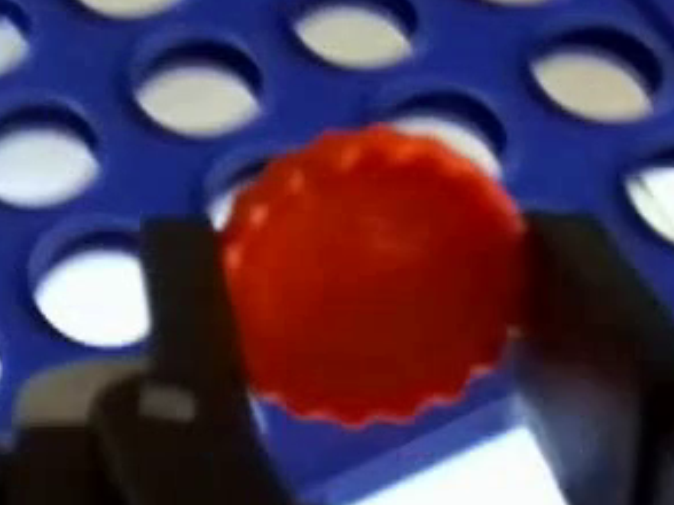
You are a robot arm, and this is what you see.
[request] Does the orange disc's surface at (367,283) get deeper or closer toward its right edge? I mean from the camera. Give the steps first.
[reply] Normal (right, down, forward): (0.13, 0.36, -0.92)
Result: Deeper
